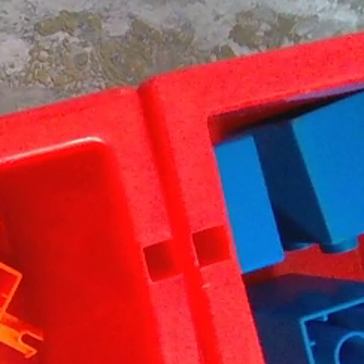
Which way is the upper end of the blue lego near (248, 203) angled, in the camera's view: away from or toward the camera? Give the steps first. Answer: Ends: upper (231, 139); lower (265, 269)
Axis, lower to upper (right, down, forward): [-0.25, -0.96, -0.11]
Result: toward
